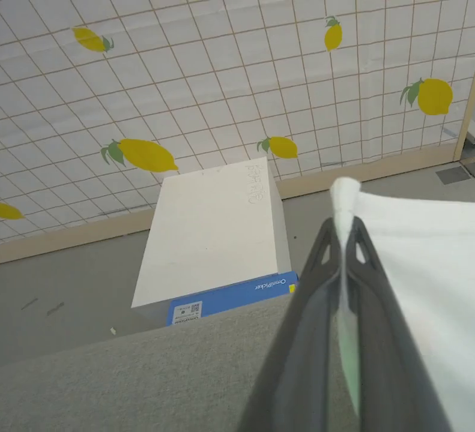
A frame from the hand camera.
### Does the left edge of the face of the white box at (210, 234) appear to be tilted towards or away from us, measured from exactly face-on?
Away

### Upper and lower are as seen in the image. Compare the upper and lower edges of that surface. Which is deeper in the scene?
Upper

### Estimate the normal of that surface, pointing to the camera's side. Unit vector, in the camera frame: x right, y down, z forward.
(-0.34, -0.62, -0.71)

